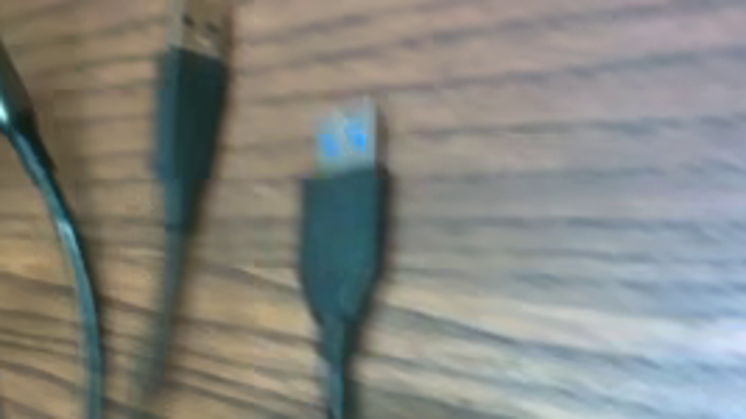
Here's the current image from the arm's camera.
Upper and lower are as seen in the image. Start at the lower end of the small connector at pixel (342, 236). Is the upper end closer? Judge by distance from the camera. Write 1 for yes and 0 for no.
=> 0
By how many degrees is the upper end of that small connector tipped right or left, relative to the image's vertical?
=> 4° right
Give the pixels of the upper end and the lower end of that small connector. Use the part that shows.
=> (352, 102) and (334, 361)
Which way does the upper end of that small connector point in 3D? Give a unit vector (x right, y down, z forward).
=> x=0.02, y=-0.94, z=0.34
